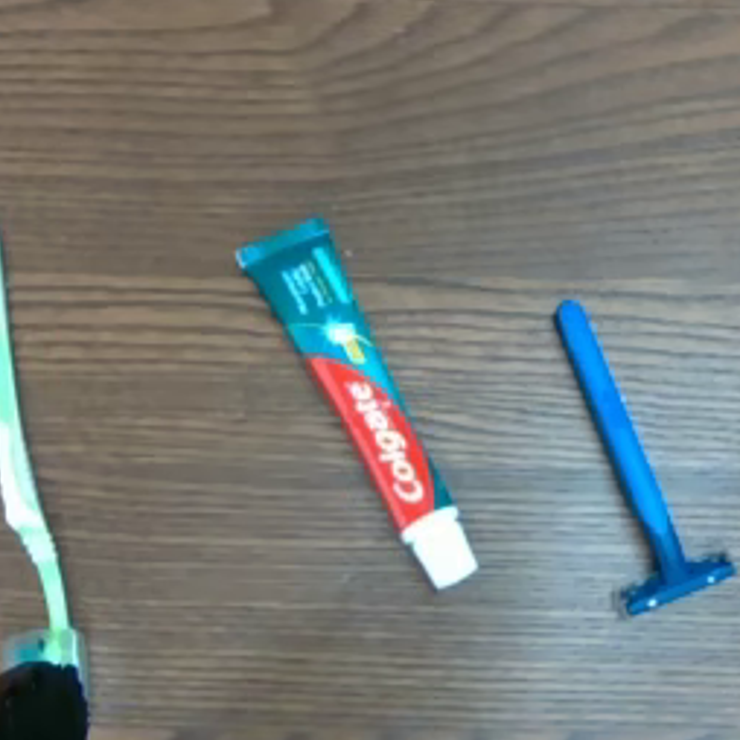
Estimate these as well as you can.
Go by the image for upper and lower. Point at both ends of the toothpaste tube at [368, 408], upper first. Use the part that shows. [276, 231] and [459, 581]
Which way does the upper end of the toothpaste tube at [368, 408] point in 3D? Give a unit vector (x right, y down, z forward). x=-0.43, y=-0.83, z=0.36
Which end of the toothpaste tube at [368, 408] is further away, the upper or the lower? the upper end
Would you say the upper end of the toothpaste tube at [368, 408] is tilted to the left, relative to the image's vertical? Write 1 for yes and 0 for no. 1
